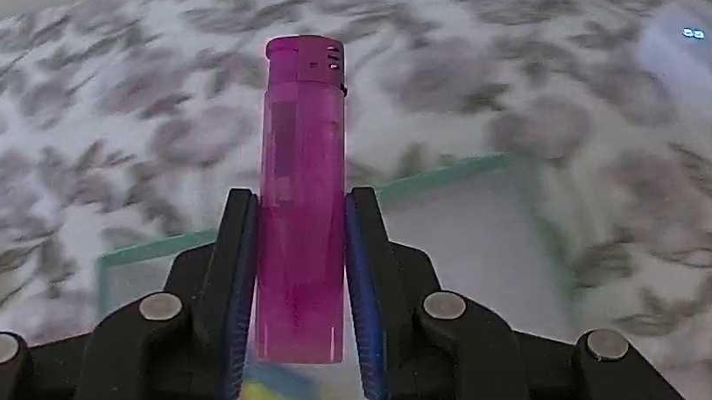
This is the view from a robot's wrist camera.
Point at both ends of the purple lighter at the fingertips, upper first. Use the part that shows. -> (306, 36) and (300, 362)
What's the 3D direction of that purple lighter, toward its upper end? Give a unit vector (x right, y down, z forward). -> [-0.01, -0.98, 0.17]
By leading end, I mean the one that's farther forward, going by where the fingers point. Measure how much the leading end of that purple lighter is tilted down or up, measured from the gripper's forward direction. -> up by 51 degrees
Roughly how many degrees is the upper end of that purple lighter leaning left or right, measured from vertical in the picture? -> right by 1 degree
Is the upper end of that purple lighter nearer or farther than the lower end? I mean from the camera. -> farther
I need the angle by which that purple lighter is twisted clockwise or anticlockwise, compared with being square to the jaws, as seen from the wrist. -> clockwise by 2 degrees
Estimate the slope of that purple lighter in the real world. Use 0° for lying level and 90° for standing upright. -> 16 degrees
